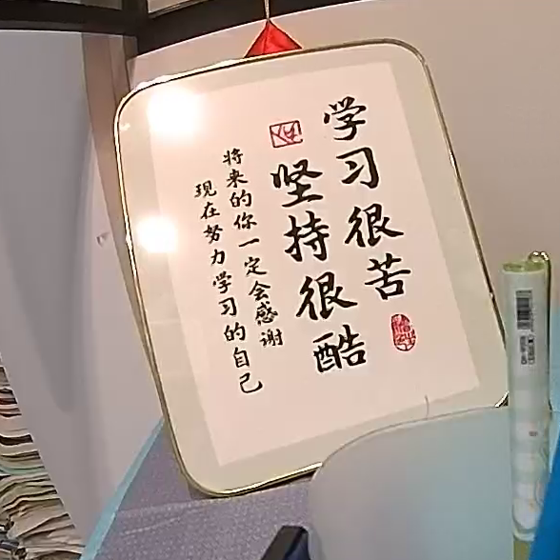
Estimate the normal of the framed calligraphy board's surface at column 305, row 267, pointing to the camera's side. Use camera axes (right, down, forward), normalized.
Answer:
x=0.00, y=-0.21, z=-0.98
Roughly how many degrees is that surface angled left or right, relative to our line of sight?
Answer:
right by 3°
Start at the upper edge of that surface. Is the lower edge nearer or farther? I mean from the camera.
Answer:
nearer
